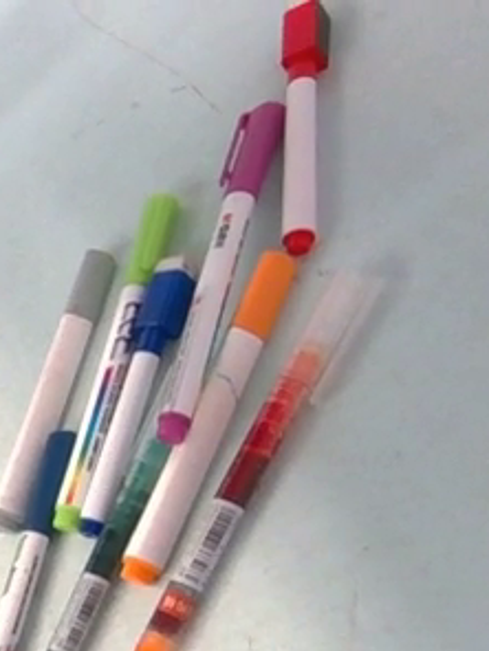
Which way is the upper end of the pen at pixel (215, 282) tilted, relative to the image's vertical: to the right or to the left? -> to the right
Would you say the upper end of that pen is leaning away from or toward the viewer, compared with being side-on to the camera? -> away from the viewer
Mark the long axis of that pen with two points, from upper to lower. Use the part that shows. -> (266, 103) and (168, 444)
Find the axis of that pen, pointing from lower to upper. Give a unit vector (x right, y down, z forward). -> (0.16, -0.81, 0.57)
